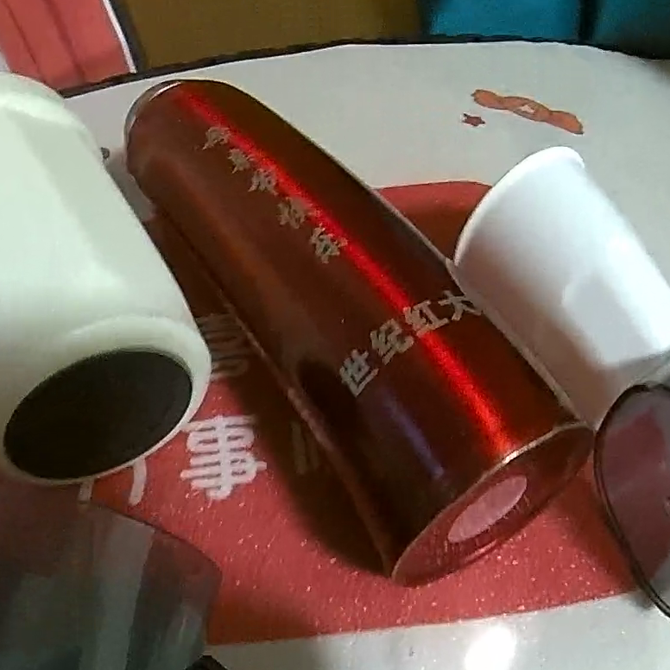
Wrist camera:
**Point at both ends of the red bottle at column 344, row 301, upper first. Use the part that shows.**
column 145, row 92 and column 503, row 541

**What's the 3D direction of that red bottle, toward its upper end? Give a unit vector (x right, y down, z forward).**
x=-0.48, y=-0.65, z=0.58

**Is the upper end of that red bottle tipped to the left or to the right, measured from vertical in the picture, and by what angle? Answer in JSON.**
{"direction": "left", "degrees": 39}

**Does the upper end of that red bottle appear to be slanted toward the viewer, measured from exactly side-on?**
no

